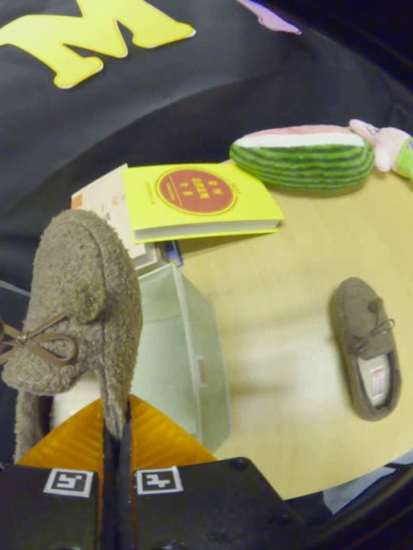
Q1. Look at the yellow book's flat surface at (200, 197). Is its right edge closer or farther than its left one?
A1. farther

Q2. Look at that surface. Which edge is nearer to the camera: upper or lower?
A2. the lower edge

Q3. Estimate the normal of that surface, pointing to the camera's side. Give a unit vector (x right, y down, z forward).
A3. [0.21, -0.46, -0.86]

